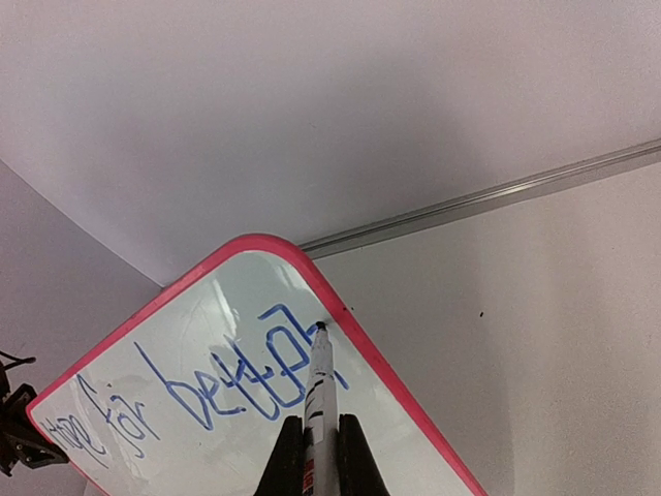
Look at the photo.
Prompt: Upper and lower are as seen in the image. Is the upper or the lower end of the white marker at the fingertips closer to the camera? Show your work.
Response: Ends: upper [322, 321]; lower [321, 495]
Axis, lower to upper (right, down, forward): x=-0.02, y=-0.18, z=0.98
Result: The lower end.

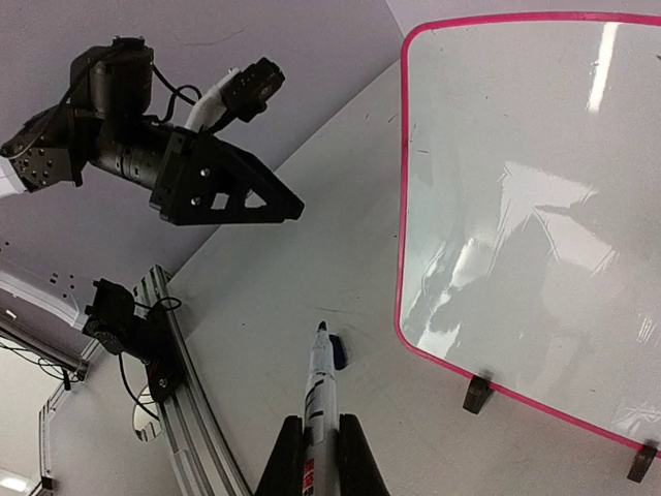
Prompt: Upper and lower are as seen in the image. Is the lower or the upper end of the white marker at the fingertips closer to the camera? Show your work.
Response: Ends: upper [323, 322]; lower [320, 495]
Axis, lower to upper (right, down, forward): x=-0.01, y=-0.31, z=0.95
Result: The lower end.

